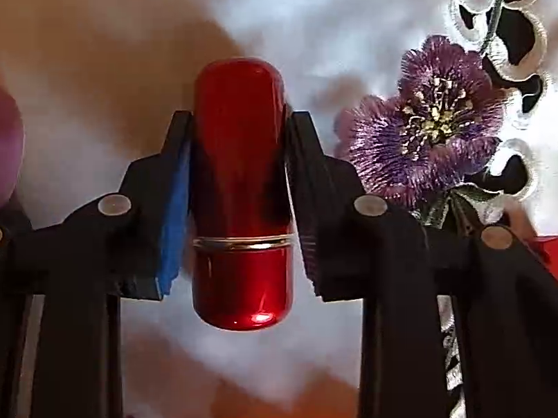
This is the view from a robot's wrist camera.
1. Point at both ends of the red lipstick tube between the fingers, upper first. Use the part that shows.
<234, 58> and <242, 331>
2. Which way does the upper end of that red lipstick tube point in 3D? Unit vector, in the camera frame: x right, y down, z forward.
x=-0.05, y=-1.00, z=-0.03
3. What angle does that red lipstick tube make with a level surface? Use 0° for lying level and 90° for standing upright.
4°
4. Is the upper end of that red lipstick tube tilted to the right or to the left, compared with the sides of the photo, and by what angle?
left by 2°
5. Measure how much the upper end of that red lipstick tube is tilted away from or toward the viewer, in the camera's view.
0°
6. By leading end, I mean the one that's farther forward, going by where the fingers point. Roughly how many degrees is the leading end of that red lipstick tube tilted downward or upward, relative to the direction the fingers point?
up by 50°
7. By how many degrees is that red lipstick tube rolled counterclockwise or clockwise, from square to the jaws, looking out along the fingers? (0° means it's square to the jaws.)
CCW by 2°
